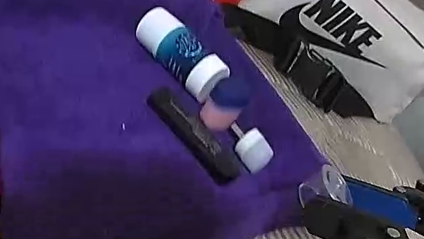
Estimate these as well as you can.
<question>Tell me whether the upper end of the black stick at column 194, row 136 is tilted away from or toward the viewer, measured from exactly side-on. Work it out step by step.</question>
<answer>Ends: upper column 152, row 93; lower column 234, row 180
Axis, lower to upper (right, down, forward): x=-0.71, y=-0.68, z=0.19
Result: away from the viewer</answer>
